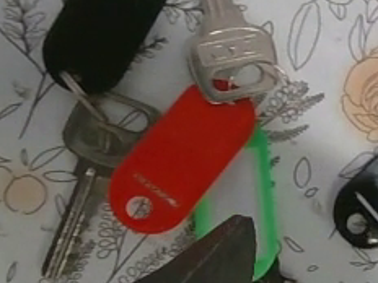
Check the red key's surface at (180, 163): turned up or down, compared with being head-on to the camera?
Up
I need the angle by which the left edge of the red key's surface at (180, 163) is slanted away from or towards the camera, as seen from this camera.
0 degrees
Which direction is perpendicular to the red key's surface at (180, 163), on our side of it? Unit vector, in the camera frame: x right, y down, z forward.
x=0.01, y=-0.20, z=-0.98
